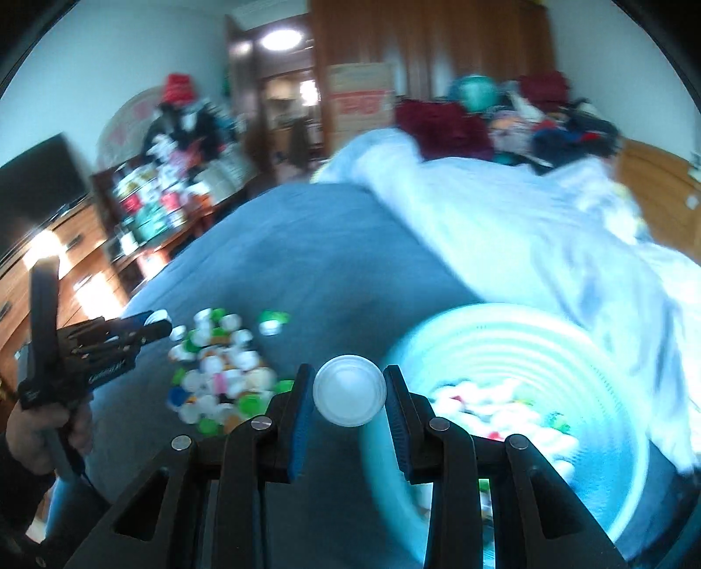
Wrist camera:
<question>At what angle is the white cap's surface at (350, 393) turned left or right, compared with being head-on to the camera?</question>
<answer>left by 4 degrees</answer>
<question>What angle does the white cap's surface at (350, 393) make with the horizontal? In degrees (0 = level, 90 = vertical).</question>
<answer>34 degrees</answer>
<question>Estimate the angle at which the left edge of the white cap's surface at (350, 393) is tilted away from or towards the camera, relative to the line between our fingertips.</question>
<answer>away from the camera by 5 degrees</answer>
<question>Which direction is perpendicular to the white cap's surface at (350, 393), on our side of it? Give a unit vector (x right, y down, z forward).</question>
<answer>x=-0.07, y=-0.36, z=-0.93</answer>
